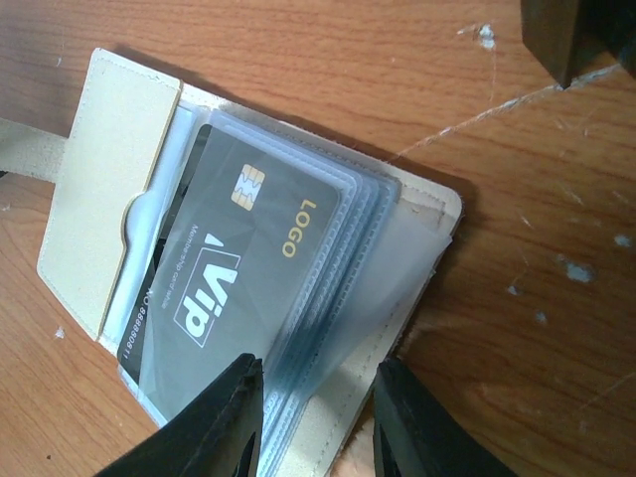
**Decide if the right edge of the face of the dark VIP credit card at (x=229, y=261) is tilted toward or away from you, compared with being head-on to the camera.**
Toward.

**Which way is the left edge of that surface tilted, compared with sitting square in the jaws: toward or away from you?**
Away.

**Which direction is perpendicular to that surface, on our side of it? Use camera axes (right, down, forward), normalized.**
[-0.50, -0.04, -0.86]

